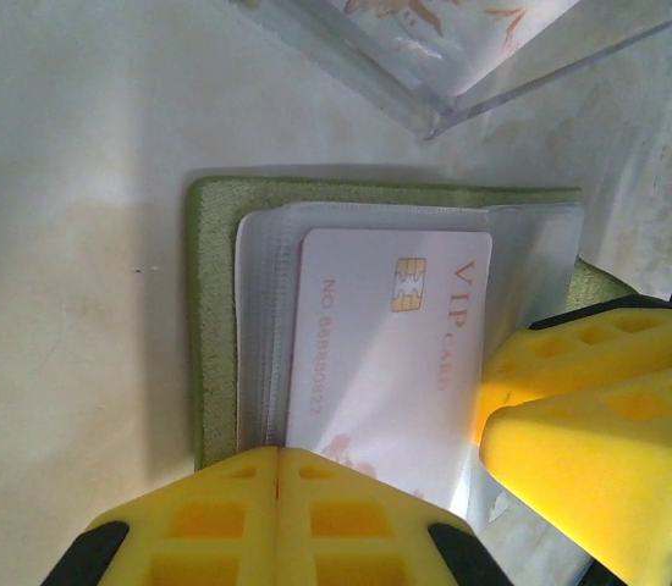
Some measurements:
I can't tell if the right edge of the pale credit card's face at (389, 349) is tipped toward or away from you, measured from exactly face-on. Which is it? Away
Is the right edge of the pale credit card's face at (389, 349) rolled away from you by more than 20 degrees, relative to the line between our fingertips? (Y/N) Y
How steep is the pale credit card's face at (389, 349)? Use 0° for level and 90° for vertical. 6 degrees
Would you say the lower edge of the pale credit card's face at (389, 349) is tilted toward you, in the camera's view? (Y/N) N
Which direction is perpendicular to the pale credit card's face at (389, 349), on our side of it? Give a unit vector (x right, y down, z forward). [0.64, 0.19, -0.75]
